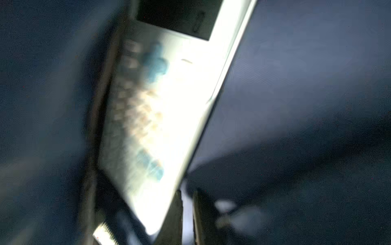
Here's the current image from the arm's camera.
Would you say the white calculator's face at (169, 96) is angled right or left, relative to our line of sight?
Left.
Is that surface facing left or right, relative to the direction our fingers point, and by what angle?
Left by 31°.
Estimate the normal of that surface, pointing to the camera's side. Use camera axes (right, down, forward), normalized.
(-0.44, 0.13, -0.89)
